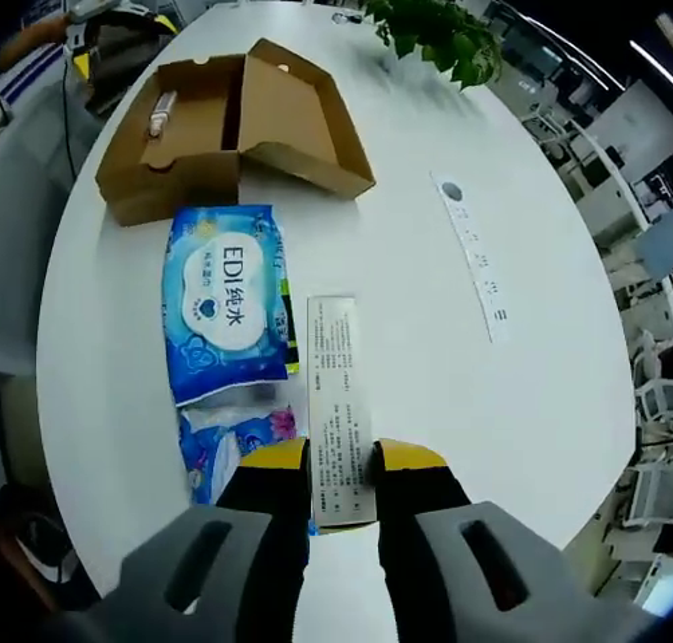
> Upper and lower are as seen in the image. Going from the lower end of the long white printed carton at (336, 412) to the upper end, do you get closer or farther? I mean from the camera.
farther
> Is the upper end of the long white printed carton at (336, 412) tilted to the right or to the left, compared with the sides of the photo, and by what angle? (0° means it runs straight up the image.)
4° left
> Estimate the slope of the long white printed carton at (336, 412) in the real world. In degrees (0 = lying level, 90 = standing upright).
17°
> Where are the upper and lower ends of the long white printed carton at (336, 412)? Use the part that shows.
(329, 295) and (345, 527)
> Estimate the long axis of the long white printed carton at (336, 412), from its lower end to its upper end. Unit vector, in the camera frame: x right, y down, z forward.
(-0.06, -0.83, 0.55)
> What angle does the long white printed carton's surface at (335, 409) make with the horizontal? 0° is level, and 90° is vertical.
20°
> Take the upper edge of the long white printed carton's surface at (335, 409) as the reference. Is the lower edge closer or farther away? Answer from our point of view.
closer
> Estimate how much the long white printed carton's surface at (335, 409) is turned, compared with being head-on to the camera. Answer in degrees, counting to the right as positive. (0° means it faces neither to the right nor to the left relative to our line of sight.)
2
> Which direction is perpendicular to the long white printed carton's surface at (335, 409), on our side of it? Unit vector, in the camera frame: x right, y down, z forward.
(0.04, -0.55, -0.83)
